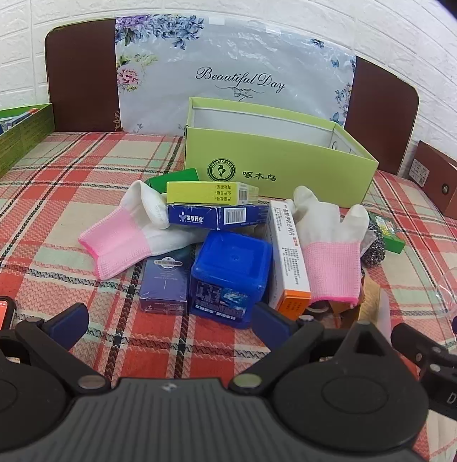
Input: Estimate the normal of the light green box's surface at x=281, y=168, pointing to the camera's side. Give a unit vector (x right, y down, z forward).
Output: [0.06, 0.68, -0.73]
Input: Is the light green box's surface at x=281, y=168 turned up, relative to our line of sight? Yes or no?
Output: no
